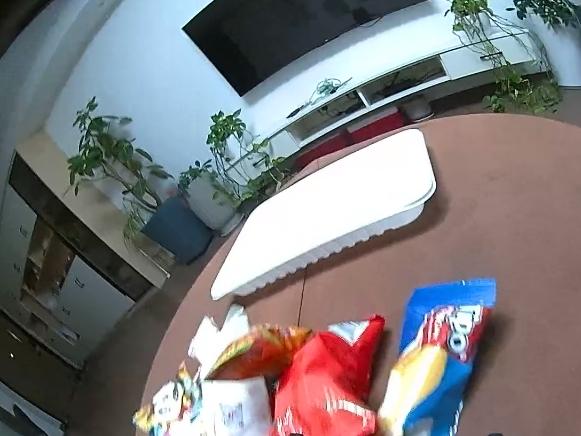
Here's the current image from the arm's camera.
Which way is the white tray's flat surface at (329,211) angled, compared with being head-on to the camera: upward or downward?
Up
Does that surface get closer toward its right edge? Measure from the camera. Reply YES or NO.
YES
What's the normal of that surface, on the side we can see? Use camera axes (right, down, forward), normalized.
(-0.60, -0.74, -0.29)
